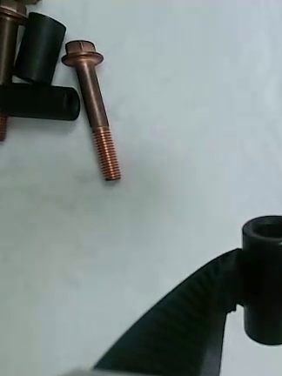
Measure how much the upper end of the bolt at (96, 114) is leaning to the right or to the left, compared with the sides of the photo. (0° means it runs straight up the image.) to the left by 14 degrees
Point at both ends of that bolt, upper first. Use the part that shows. (78, 40) and (112, 180)
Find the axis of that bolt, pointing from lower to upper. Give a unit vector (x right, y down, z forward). [-0.21, -0.98, 0.01]
